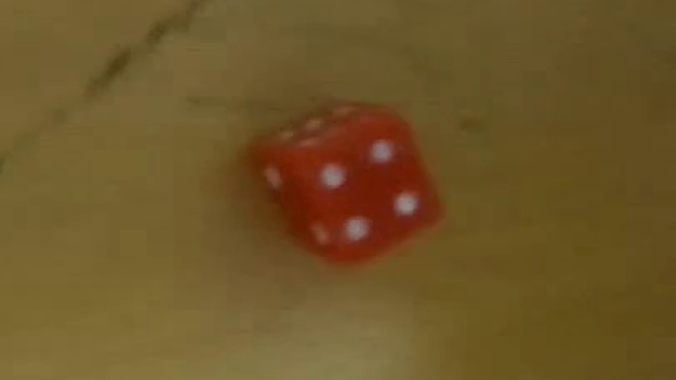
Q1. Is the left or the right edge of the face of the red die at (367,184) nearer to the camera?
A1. The left edge.

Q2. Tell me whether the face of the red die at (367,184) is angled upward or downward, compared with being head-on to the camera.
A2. Downward.

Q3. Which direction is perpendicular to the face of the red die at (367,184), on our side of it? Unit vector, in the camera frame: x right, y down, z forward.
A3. [0.28, 0.17, -0.95]

